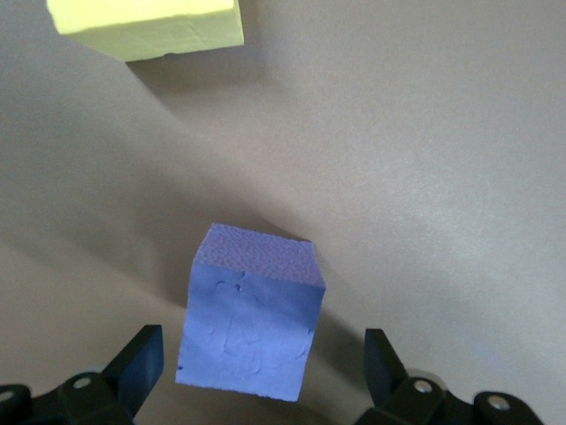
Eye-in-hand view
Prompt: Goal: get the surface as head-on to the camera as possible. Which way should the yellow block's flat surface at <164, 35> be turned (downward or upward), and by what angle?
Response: turn it 76° upward

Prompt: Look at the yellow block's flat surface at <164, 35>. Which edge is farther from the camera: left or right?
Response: the right edge

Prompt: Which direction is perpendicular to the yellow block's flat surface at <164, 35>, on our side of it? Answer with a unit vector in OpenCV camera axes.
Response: (0.13, 0.96, 0.25)

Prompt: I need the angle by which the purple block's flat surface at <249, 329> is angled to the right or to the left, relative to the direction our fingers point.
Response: 2° to the right

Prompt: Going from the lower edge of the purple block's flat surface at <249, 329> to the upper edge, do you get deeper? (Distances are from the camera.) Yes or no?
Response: no

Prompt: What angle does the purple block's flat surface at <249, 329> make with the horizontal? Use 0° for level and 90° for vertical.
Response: 1°

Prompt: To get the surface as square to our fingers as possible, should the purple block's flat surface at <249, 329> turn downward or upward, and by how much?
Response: turn it 10° upward

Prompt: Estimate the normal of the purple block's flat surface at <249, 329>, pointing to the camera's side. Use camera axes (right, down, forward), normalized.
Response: (0.03, 0.24, -0.97)

